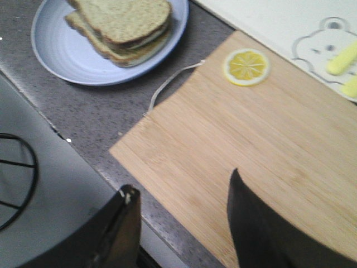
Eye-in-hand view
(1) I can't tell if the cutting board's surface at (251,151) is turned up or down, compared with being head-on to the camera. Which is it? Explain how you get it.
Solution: Normal (right, down, forward): [-0.08, -0.33, -0.94]
Result: up
